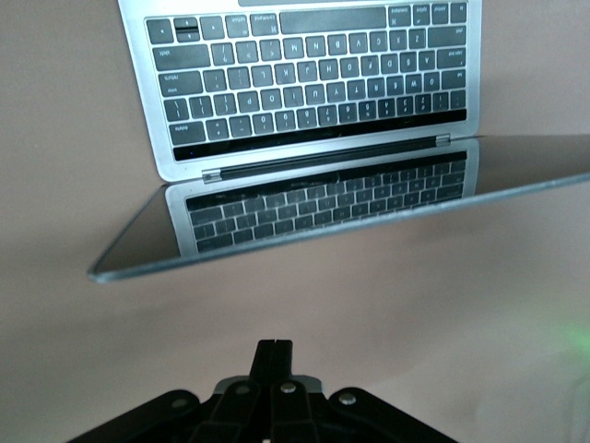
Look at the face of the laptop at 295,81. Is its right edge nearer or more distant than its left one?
More distant
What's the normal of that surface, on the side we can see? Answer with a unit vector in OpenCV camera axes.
(0.26, 0.25, -0.93)
